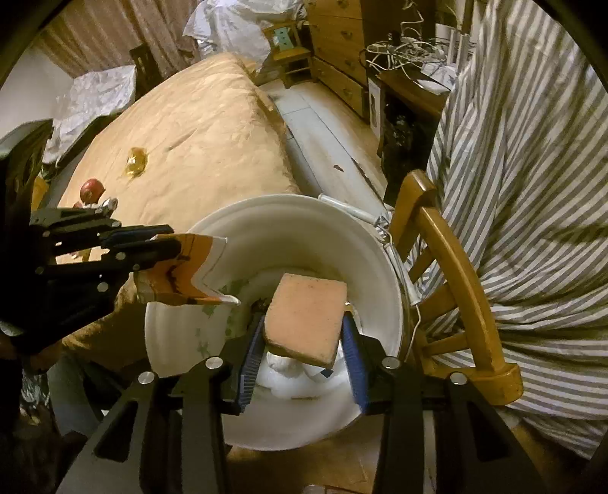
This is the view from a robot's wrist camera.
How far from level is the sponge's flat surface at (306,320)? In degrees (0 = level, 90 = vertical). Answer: 25 deg.
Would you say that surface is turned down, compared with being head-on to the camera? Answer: No.
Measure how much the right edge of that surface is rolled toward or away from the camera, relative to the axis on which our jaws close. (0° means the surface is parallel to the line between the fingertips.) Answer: 0 deg.
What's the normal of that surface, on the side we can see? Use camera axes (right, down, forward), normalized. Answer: x=0.01, y=-0.75, z=-0.67
